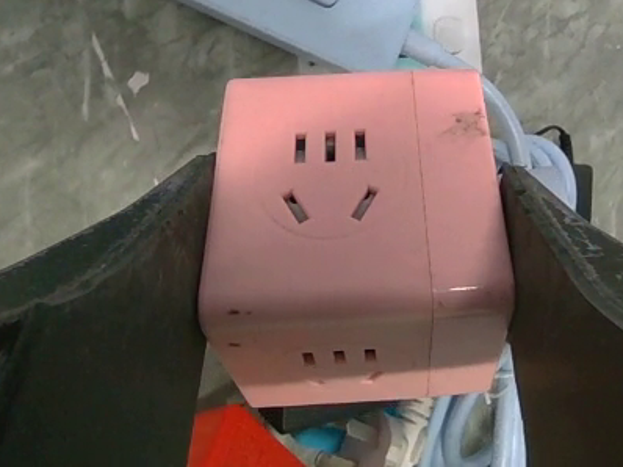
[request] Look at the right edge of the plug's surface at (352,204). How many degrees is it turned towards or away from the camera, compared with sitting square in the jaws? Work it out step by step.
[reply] Normal (right, down, forward): x=-0.07, y=-0.42, z=-0.90
Line between the fingertips: x=0.99, y=0.02, z=-0.12
Result: 2° away
